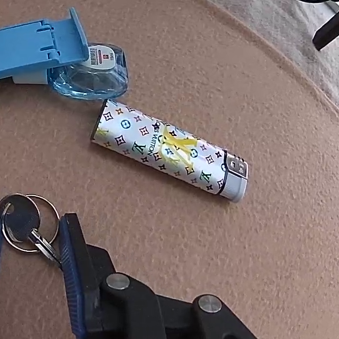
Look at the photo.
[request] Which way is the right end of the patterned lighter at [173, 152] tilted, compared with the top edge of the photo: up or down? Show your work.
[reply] Ends: right [247, 186]; left [97, 119]
Result: Down
